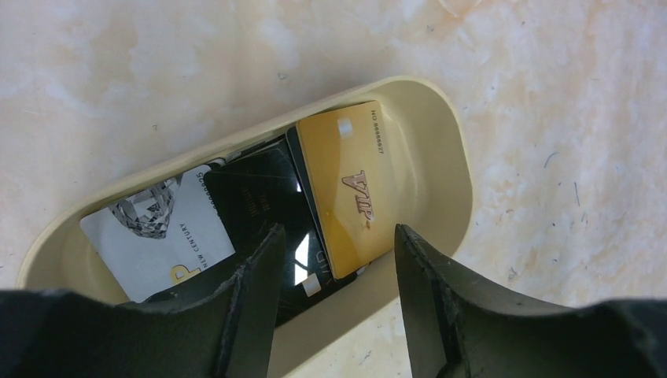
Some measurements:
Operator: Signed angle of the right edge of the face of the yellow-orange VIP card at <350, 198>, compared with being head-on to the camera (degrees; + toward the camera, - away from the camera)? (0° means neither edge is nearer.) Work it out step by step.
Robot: Normal (right, down, forward): [0.53, 0.07, -0.85]
Result: -35
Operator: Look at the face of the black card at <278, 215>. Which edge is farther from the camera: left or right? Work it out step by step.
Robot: Normal (right, down, forward): [0.40, 0.12, -0.91]
Result: the right edge
